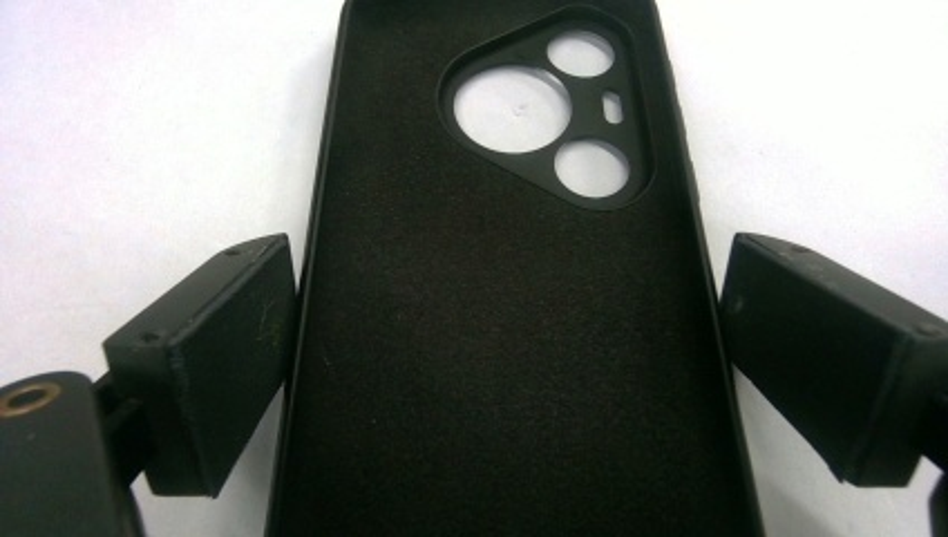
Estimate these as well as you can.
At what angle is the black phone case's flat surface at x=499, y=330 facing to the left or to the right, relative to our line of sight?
to the right by 3 degrees

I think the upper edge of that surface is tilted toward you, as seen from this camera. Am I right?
no

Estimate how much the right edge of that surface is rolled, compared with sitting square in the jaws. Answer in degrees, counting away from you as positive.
0

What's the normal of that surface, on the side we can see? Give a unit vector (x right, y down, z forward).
(0.00, -0.38, -0.92)

